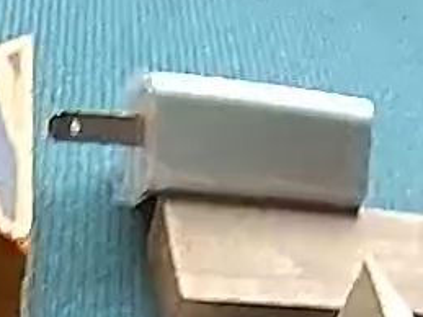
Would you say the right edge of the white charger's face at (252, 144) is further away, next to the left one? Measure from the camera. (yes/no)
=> Yes.
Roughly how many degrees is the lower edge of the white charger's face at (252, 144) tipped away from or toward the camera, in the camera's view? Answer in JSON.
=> {"direction": "away", "degrees": 5}
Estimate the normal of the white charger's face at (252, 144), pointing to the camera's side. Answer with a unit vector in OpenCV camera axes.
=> [0.23, 0.09, -0.97]
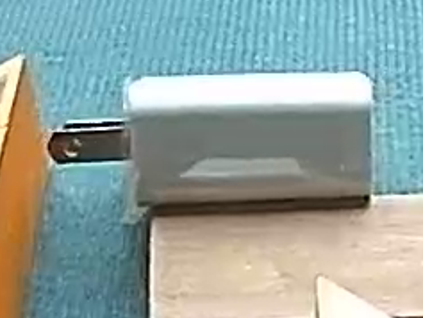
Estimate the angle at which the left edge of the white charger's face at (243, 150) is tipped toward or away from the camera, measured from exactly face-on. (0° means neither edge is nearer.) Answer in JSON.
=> {"direction": "none", "degrees": 0}
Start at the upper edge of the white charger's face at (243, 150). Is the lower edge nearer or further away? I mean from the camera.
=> Further away.
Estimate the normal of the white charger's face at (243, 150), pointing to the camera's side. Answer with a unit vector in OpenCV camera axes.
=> [-0.04, 0.20, -0.98]
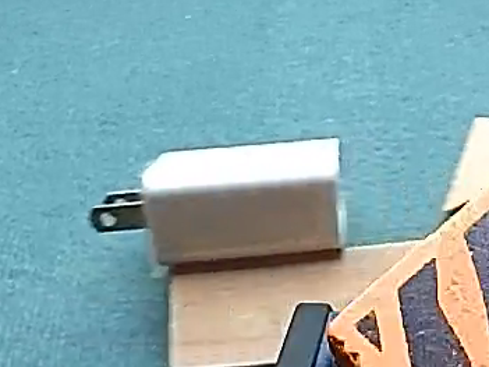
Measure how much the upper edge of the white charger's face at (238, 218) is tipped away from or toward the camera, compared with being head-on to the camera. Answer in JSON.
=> {"direction": "toward", "degrees": 18}
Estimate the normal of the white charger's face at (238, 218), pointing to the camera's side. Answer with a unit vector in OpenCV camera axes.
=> [-0.10, 0.27, -0.96]
